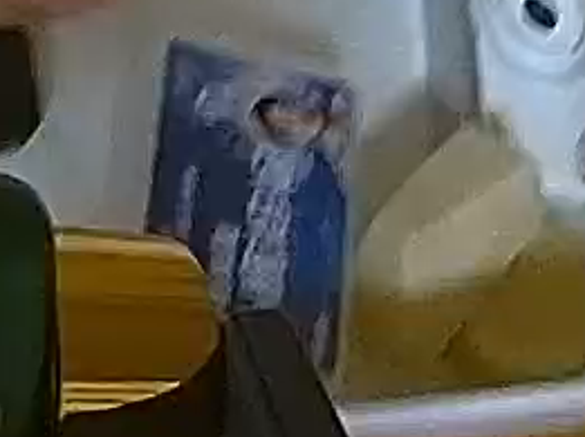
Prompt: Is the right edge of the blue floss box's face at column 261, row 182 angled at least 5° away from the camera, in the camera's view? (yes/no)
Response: Yes.

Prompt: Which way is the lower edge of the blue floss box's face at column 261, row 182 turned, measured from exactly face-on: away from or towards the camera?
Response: Towards.

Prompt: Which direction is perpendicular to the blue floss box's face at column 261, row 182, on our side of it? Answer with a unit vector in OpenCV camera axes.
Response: [0.40, -0.37, -0.84]

